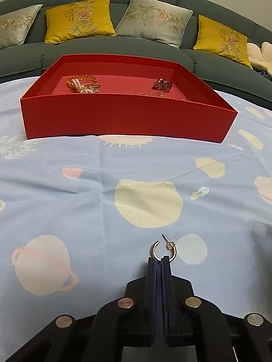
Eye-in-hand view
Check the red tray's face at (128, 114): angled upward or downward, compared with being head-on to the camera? downward
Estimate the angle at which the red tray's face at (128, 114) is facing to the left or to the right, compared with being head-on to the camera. to the right by 7 deg
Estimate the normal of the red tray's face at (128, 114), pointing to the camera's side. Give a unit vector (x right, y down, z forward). [0.14, 0.75, -0.65]
